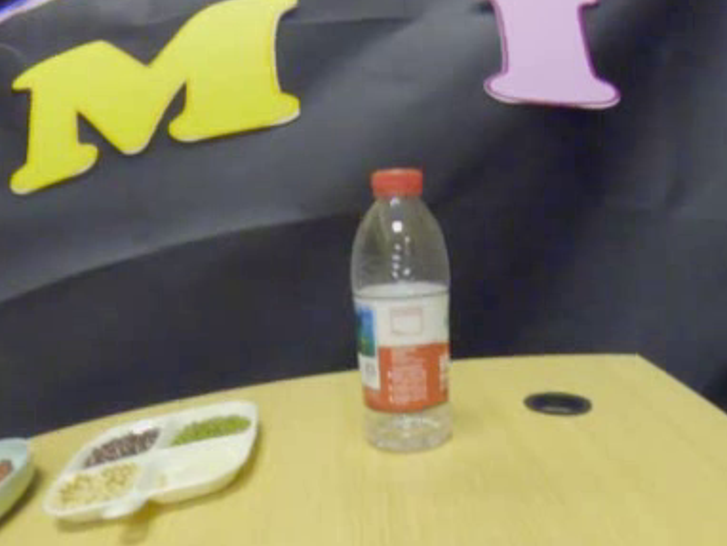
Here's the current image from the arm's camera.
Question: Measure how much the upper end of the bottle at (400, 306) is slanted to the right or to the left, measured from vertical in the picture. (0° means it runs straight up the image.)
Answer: 2° left

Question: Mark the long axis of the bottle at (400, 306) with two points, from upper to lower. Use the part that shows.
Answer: (398, 168) and (406, 450)

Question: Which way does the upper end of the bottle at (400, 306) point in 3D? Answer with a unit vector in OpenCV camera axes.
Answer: [-0.06, -1.00, 0.01]

